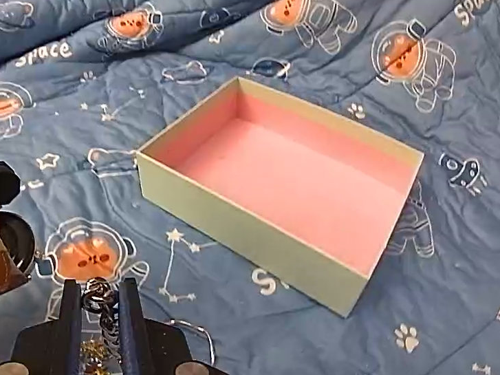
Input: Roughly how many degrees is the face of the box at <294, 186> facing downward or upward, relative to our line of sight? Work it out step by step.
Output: Normal (right, down, forward): (0.07, -0.70, -0.71)
Result: Up by 45°
